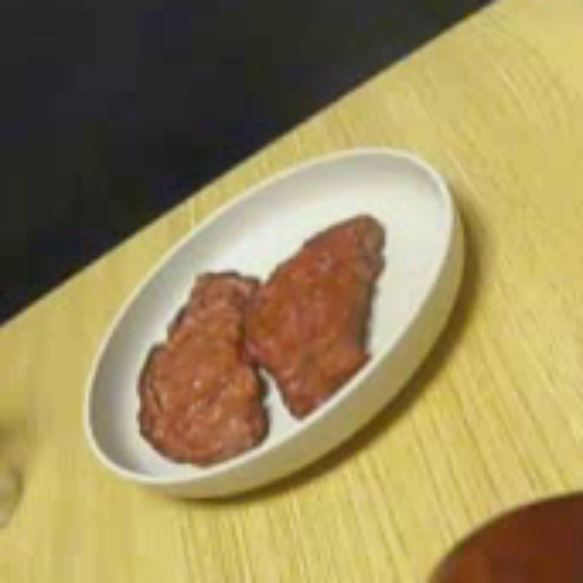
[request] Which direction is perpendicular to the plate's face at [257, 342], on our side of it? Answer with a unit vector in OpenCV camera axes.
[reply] [-0.56, -0.62, -0.55]
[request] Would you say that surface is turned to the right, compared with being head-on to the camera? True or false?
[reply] False.
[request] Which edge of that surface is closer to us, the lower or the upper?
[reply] Lower.
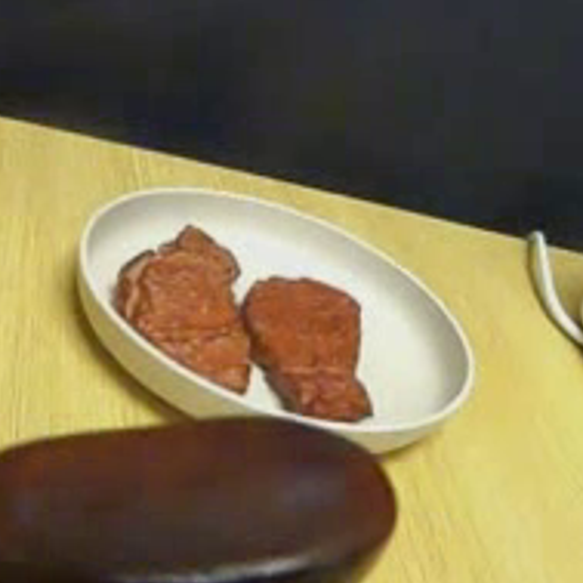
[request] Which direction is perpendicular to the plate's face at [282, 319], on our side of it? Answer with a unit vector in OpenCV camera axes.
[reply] [0.39, -0.77, -0.51]
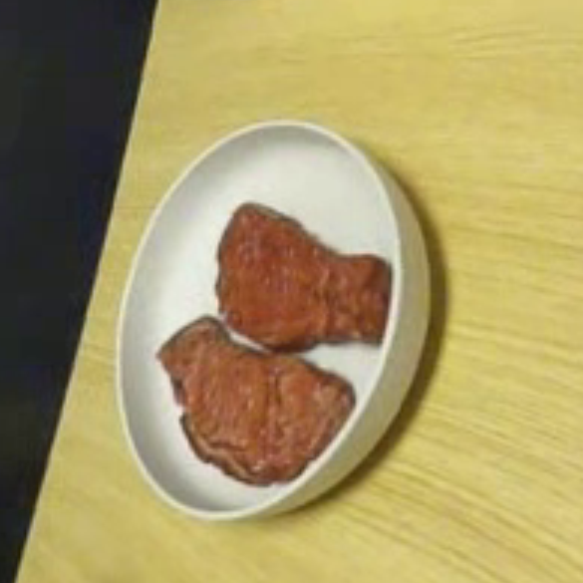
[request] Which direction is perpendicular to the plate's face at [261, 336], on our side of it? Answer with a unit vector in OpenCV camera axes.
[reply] [-0.74, -0.26, -0.62]
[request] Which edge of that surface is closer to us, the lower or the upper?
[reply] Lower.
